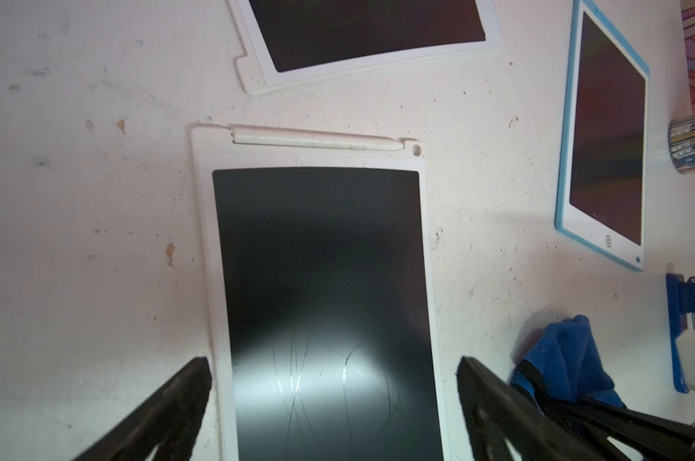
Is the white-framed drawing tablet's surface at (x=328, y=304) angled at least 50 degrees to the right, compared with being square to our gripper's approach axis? no
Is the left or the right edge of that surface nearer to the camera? left
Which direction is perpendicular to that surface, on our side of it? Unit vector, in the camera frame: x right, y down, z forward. [0.44, -0.05, -0.89]
